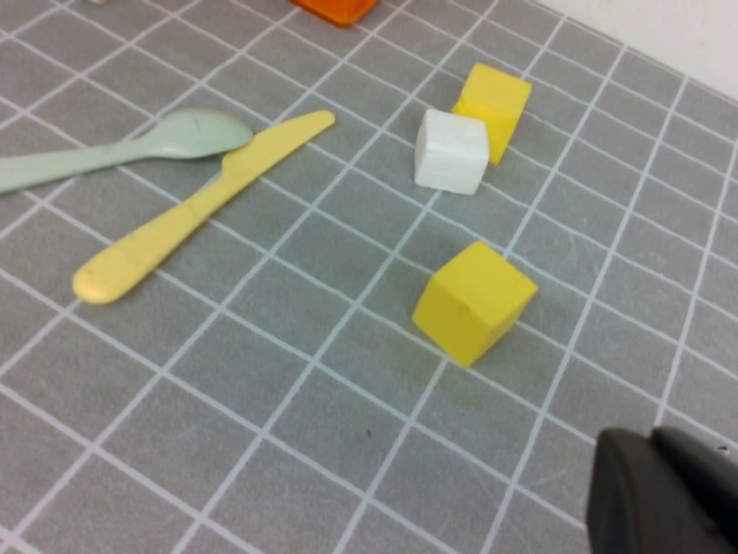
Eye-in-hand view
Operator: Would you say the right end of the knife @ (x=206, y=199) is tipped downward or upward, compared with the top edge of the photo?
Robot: up
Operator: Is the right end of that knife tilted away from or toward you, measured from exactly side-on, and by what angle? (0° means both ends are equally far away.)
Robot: away by 38°
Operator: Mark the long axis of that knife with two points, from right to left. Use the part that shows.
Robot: (x=323, y=102) and (x=83, y=300)
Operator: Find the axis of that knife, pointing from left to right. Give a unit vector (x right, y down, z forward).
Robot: x=0.48, y=-0.59, z=0.65
